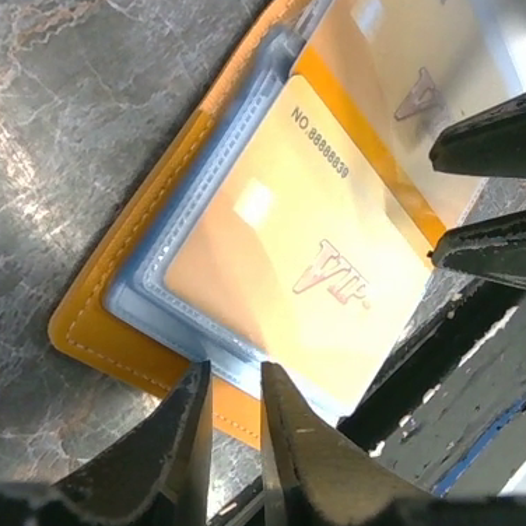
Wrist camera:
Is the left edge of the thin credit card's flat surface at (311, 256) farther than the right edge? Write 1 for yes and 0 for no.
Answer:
0
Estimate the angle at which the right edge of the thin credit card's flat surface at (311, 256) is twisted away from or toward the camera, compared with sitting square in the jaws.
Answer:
Away by 37°.
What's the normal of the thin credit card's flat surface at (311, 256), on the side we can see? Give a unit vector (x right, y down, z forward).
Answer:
x=0.63, y=0.27, z=-0.73
